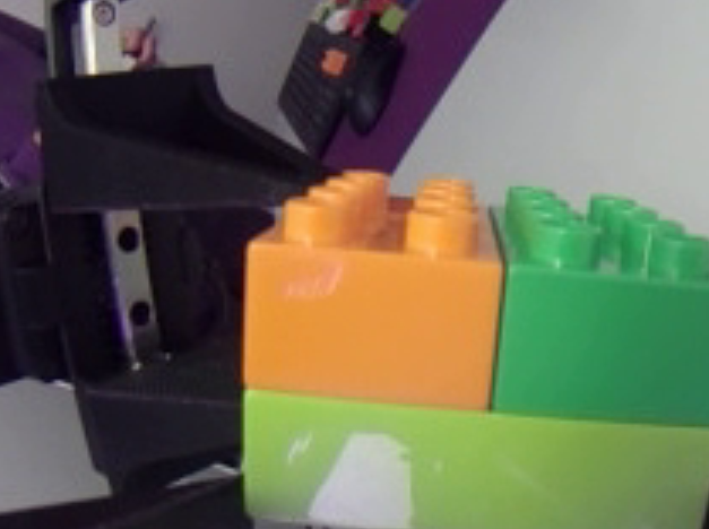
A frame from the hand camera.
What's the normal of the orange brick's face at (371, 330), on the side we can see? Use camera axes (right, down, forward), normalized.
x=-0.16, y=0.13, z=-0.98
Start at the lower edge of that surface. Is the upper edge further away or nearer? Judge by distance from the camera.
Nearer
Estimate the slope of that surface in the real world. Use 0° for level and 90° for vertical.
65 deg
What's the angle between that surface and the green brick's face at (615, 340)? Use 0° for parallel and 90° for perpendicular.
1 deg
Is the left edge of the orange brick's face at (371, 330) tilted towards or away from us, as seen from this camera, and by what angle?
Away from us by 8 deg
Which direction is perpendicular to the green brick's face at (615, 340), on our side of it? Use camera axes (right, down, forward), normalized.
x=-0.14, y=0.14, z=-0.98
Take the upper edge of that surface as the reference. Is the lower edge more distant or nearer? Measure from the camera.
More distant
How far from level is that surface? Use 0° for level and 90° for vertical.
66 deg
